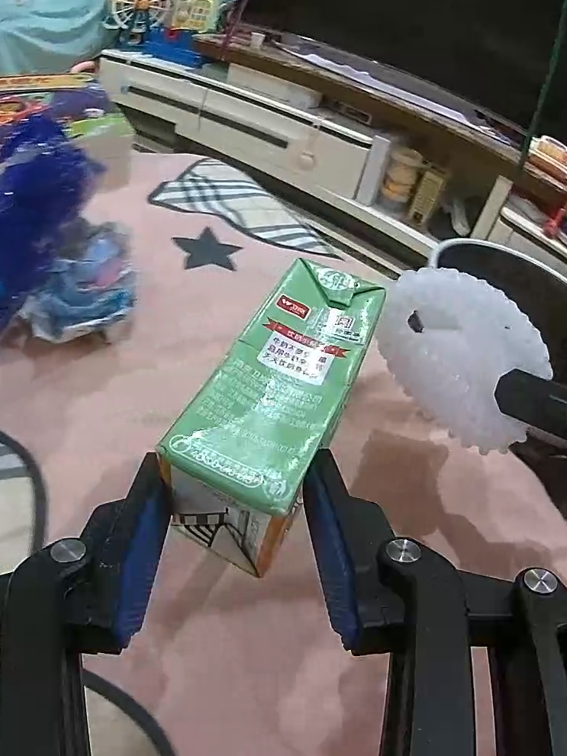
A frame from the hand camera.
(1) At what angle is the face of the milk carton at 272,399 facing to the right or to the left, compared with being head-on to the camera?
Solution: 10° right
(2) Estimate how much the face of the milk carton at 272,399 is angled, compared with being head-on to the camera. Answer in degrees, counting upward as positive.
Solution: 36
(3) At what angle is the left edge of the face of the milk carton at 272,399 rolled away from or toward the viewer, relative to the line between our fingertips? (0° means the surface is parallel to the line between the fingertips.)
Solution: 4° toward
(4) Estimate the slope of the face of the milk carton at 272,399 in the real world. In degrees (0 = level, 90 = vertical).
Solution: 7°
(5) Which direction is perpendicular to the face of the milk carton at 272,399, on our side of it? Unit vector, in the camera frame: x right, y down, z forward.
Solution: x=0.16, y=-0.62, z=-0.77
